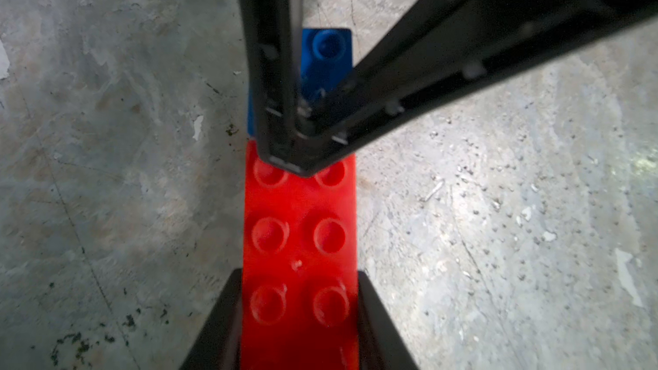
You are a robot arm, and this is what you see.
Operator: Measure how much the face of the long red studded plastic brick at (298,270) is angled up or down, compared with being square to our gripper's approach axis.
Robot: up by 40°
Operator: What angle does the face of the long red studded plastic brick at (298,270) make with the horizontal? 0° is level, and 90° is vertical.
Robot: 3°
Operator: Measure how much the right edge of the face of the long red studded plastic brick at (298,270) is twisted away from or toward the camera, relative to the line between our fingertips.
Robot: toward by 1°
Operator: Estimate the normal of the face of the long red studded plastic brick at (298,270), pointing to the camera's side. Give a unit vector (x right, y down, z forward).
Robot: [0.09, -0.01, -1.00]
